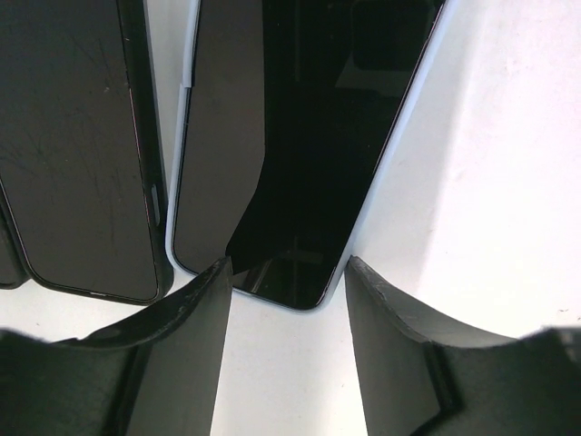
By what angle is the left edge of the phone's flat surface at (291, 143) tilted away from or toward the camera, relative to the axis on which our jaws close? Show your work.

Normal (right, down, forward): x=-0.18, y=0.42, z=-0.89
Line between the fingertips: x=1.00, y=-0.01, z=-0.01
Result: Away by 10 deg.

